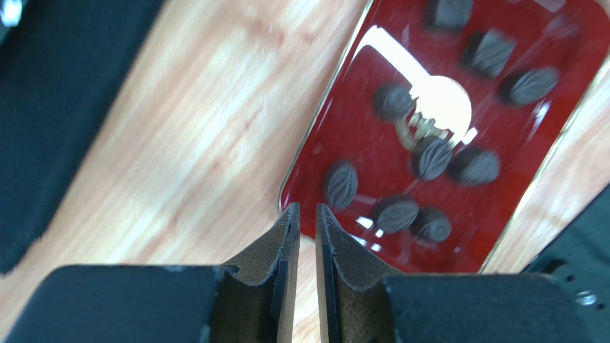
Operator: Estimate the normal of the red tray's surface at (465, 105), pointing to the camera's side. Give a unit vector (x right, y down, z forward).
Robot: [0.03, 0.17, -0.99]
